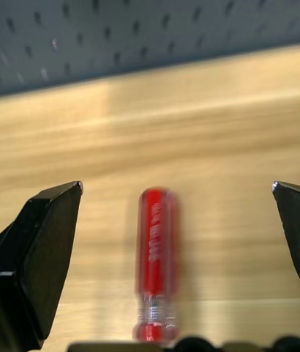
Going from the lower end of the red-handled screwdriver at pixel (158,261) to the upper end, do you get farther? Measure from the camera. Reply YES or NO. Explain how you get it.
Ends: upper (160,188); lower (155,345)
Axis, lower to upper (right, down, forward): [0.04, -0.87, 0.50]
Result: YES

